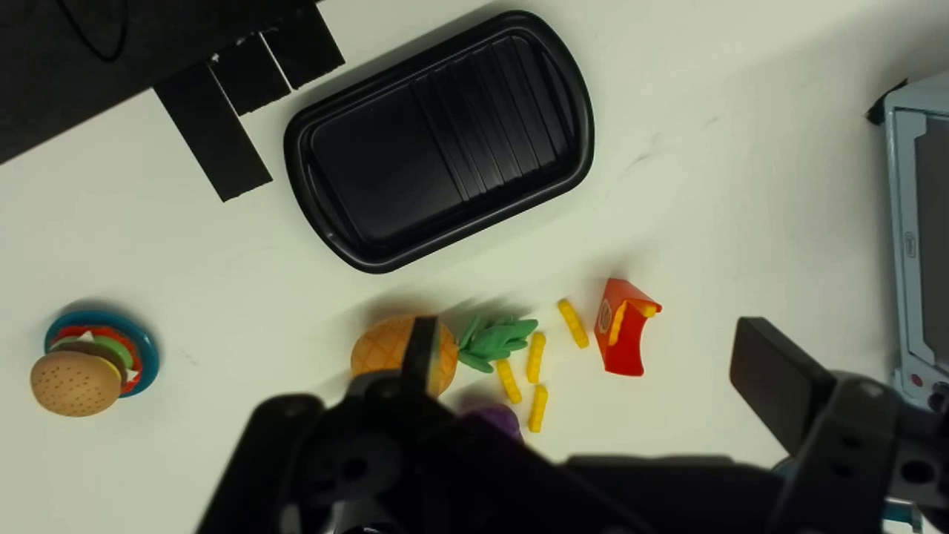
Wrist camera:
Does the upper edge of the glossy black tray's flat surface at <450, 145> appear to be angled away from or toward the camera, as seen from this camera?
Toward
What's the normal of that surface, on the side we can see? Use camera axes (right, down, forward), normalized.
[0.08, 0.36, -0.93]
